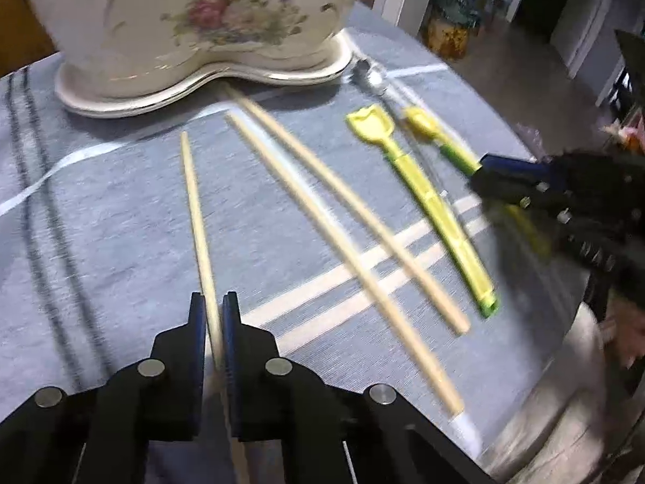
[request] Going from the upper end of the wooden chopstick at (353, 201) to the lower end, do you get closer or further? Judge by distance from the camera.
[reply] Closer.
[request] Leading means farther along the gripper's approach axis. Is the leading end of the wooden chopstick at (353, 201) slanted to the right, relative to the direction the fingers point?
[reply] No.
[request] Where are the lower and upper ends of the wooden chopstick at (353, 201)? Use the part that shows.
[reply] (466, 332) and (223, 85)
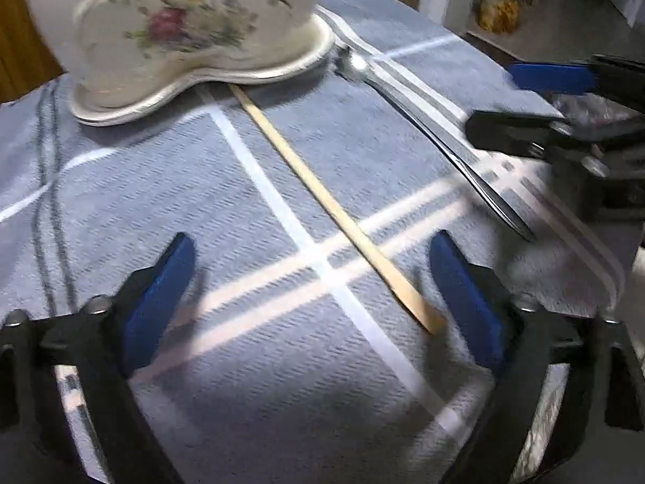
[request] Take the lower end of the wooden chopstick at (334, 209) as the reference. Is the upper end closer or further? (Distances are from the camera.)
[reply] Further.
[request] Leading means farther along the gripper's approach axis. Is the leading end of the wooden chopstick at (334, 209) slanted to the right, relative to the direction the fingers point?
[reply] No.
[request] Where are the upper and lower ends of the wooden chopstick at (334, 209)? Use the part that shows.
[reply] (230, 83) and (439, 332)
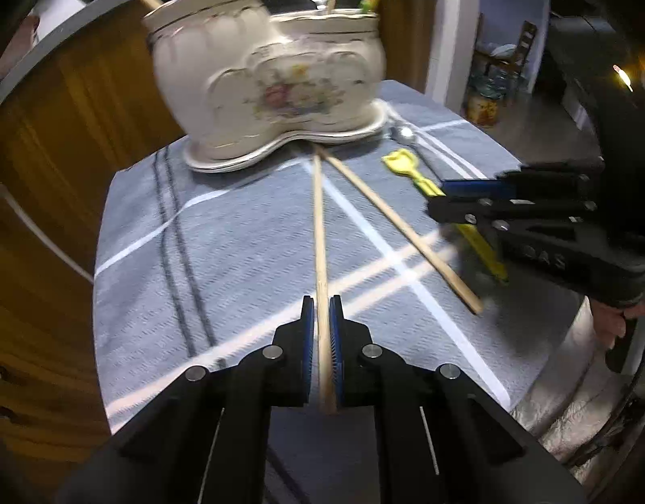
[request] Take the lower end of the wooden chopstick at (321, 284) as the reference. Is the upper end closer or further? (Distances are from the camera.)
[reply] Further.
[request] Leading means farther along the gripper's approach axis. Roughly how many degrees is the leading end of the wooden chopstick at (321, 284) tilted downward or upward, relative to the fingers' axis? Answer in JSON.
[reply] {"direction": "up", "degrees": 41}
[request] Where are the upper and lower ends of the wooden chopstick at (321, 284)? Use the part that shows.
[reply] (315, 153) and (327, 413)
